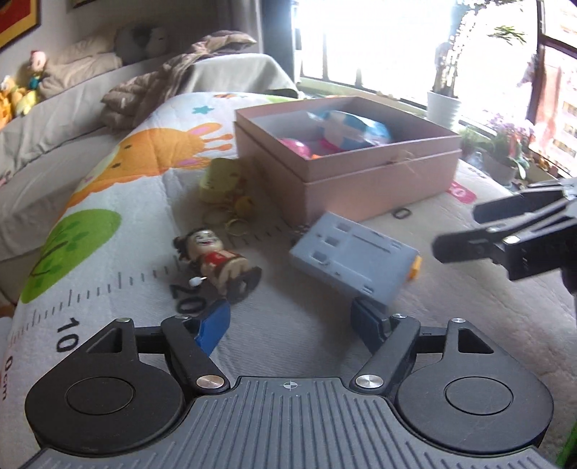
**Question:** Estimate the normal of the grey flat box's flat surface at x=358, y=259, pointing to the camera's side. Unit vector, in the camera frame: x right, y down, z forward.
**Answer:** x=-0.19, y=-0.62, z=-0.76

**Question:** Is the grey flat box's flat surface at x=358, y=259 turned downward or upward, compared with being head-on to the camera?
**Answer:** up

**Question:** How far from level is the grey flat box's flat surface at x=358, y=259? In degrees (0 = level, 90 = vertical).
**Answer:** 15°

